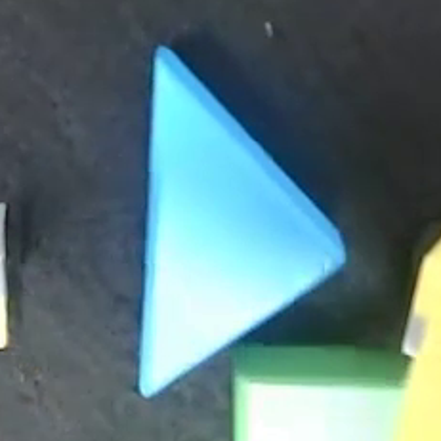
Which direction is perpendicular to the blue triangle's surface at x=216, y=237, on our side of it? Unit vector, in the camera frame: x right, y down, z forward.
(0.04, 0.47, -0.88)
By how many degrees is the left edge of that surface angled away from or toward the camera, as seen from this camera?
toward the camera by 2°
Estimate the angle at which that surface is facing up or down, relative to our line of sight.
down by 29°
